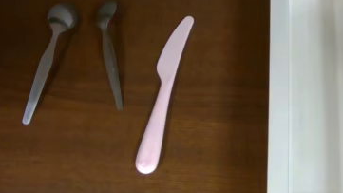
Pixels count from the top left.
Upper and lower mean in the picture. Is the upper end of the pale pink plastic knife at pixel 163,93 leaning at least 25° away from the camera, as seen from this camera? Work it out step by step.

Ends: upper 182,14; lower 144,173
Axis, lower to upper (right, down, forward): [0.21, -0.94, 0.26]
Result: no

